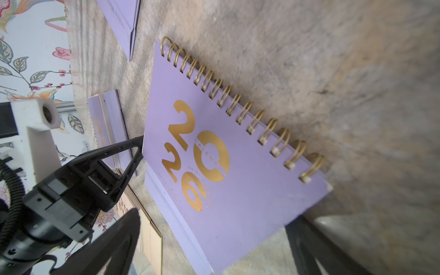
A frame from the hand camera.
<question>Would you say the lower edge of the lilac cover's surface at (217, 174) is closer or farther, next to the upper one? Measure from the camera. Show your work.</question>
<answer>Normal (right, down, forward): x=-0.62, y=0.25, z=-0.74
Result: farther</answer>
